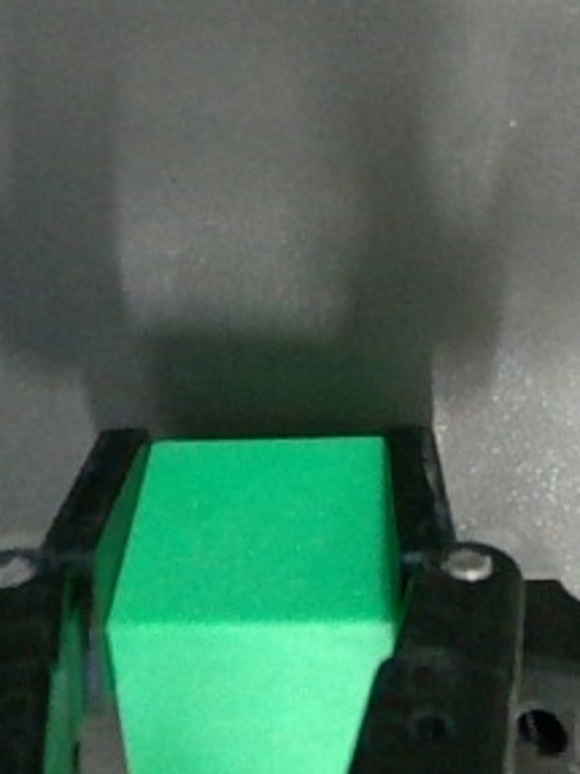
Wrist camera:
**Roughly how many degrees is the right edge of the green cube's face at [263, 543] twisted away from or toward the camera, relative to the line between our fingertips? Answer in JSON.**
{"direction": "toward", "degrees": 1}

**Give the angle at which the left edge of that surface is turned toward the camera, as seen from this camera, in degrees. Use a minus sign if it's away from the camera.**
-5

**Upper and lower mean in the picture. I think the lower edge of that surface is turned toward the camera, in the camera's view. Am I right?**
yep

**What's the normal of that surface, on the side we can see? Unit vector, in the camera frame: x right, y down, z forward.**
x=-0.05, y=-0.78, z=-0.62

